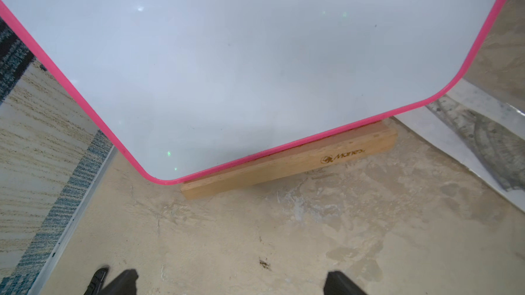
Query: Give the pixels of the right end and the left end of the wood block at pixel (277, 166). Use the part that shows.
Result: (397, 133) and (181, 193)
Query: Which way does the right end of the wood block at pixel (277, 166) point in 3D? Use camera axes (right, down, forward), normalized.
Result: (0.97, -0.26, 0.01)
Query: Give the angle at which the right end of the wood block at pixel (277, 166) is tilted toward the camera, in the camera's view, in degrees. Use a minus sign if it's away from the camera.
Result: -4
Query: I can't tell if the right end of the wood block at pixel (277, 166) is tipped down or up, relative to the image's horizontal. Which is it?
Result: up
